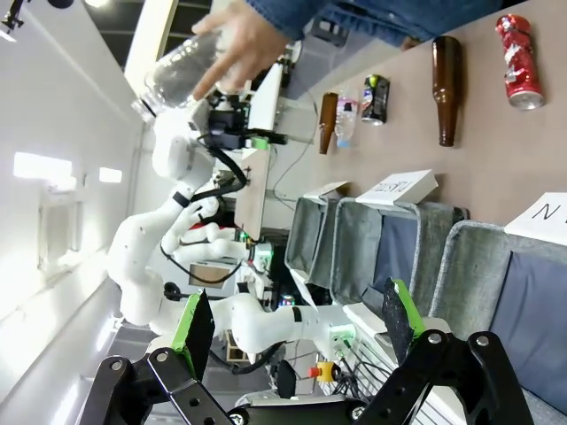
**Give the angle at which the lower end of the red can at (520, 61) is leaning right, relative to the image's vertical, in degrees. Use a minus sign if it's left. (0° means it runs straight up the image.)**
8

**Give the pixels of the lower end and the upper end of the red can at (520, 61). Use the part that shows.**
(525, 109) and (511, 14)

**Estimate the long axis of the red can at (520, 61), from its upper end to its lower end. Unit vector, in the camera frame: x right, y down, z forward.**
x=-0.12, y=0.99, z=0.01

